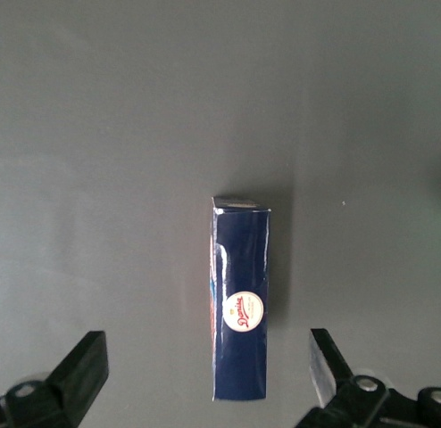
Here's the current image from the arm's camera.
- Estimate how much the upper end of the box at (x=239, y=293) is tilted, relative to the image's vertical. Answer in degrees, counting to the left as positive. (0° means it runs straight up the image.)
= 0
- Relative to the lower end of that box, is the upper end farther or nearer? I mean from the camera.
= nearer
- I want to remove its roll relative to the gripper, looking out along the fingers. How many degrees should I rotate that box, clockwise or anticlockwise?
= 0°
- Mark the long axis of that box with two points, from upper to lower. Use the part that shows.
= (x=239, y=197) and (x=240, y=400)
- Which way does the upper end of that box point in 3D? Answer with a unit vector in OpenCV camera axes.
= (-0.01, -0.99, -0.11)
